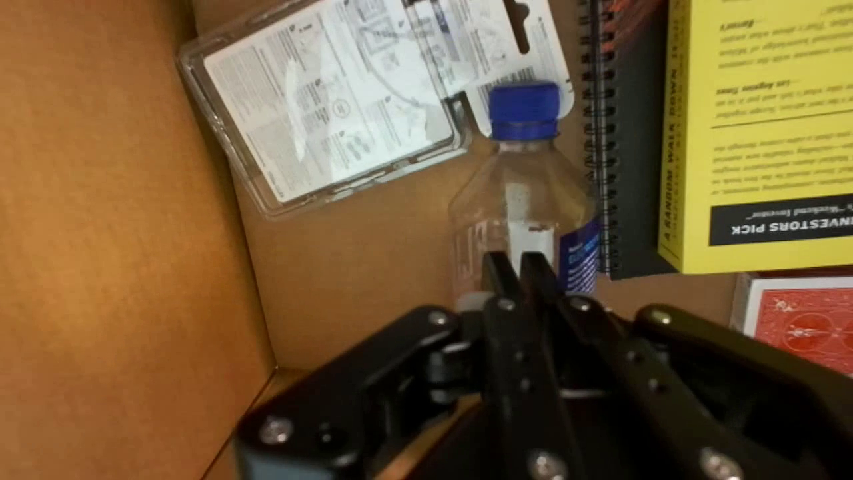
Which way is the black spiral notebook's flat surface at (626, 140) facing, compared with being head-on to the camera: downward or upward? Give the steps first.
Normal (right, down, forward): (-0.19, 0.39, -0.90)
Result: Down
